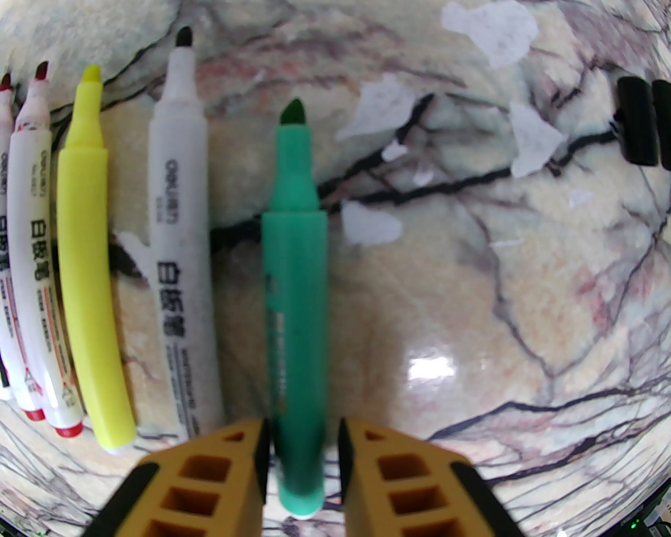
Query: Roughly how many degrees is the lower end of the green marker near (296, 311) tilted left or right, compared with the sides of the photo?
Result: 2 degrees right.
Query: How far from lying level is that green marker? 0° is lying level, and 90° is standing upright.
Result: 2 degrees.
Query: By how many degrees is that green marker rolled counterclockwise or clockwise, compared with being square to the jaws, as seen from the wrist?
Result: 2 degrees counterclockwise.
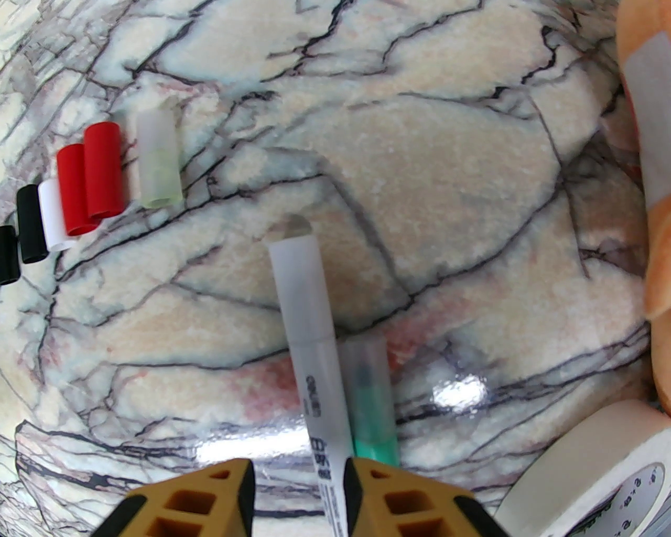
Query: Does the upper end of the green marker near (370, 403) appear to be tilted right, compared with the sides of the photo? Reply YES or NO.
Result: NO
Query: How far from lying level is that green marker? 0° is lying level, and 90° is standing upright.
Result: 5 degrees.
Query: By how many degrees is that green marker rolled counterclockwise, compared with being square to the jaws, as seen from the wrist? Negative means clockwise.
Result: 11
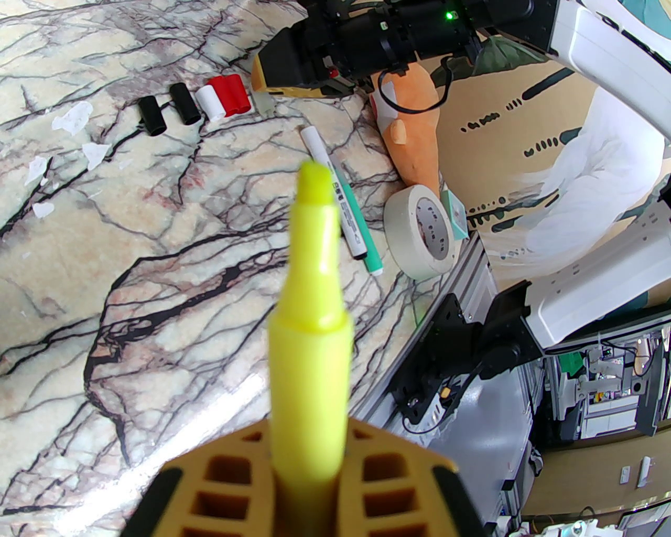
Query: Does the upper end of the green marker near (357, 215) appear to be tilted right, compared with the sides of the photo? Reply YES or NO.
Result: NO
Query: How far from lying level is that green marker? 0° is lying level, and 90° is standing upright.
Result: 1 degree.
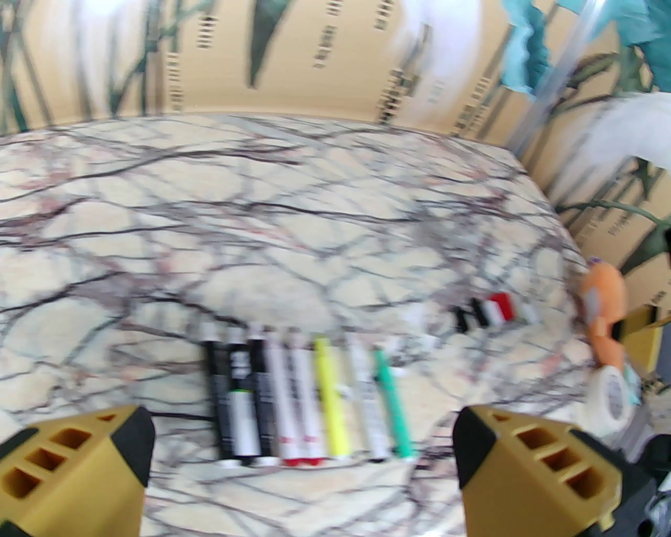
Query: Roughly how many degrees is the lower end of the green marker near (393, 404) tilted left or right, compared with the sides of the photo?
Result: 16 degrees right.
